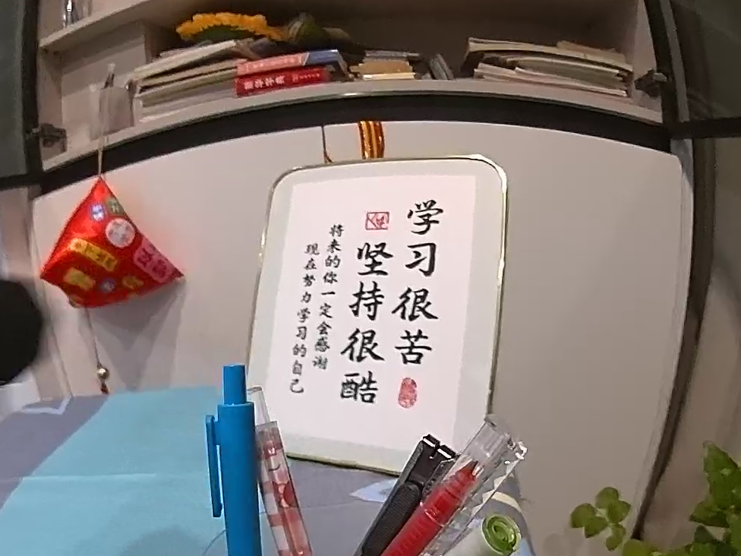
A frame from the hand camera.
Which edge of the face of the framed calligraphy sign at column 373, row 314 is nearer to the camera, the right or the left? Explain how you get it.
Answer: Normal (right, down, forward): [-0.34, -0.28, -0.90]
Result: Right.
